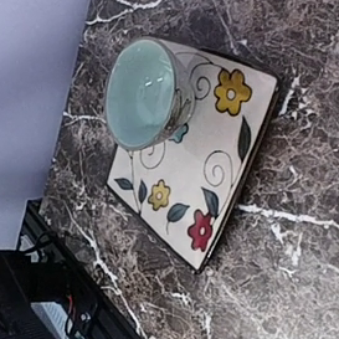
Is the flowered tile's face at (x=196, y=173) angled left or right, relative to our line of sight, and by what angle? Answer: left by 45 degrees
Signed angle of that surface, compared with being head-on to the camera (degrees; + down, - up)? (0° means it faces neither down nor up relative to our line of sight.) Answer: -10
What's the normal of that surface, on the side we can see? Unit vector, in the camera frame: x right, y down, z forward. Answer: x=-0.74, y=-0.13, z=-0.66
